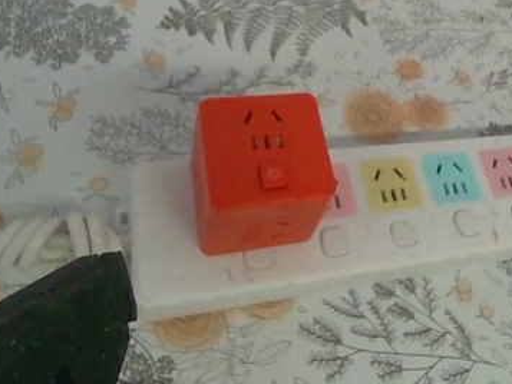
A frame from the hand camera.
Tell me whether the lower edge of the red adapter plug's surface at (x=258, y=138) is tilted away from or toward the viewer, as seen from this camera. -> toward the viewer
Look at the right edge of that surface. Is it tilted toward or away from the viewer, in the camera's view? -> away from the viewer
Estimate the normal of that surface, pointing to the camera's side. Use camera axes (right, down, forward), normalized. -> (0.12, -0.42, -0.90)
